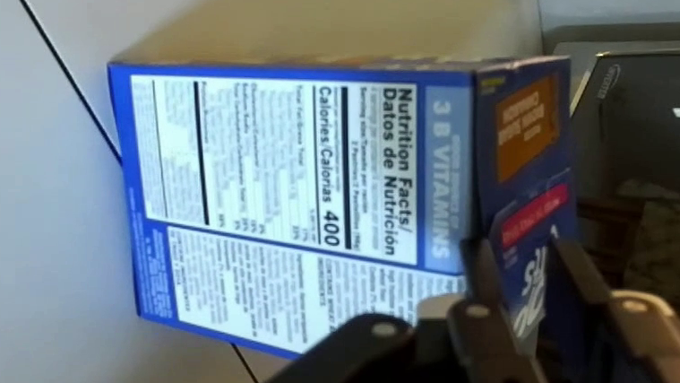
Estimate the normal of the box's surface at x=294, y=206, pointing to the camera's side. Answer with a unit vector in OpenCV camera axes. x=-0.55, y=0.25, z=-0.80
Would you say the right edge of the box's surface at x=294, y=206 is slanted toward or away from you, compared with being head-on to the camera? toward
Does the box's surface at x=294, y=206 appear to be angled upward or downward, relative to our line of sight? down
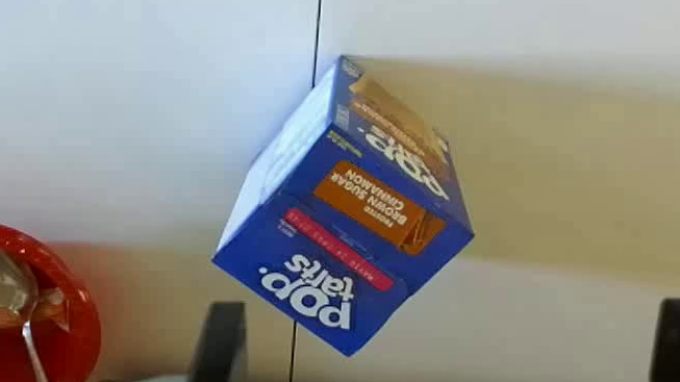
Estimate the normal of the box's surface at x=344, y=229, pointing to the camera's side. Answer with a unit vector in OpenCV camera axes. x=-0.01, y=0.29, z=-0.96
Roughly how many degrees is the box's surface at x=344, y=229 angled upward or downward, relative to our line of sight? down by 20 deg
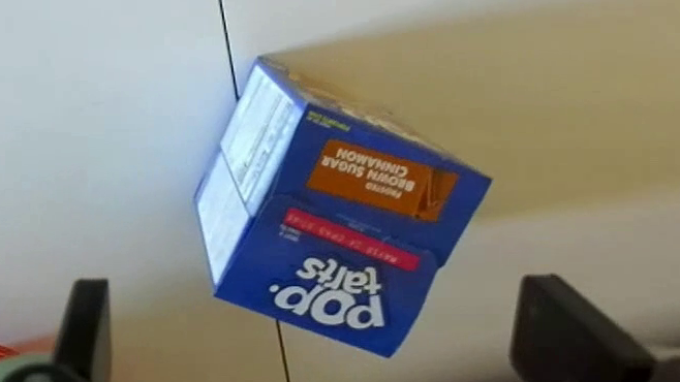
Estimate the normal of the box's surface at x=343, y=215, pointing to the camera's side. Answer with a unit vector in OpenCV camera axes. x=0.26, y=0.21, z=-0.94
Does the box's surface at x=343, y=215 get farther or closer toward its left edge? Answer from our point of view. closer
